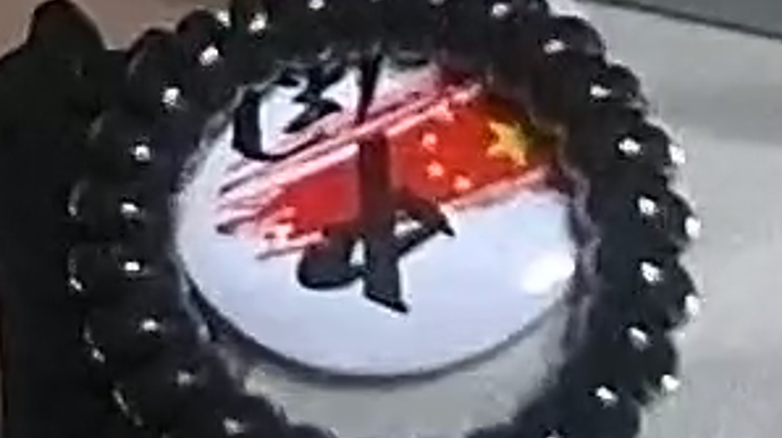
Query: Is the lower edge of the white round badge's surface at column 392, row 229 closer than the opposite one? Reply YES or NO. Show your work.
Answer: Normal (right, down, forward): (-0.13, -0.23, -0.97)
Result: YES
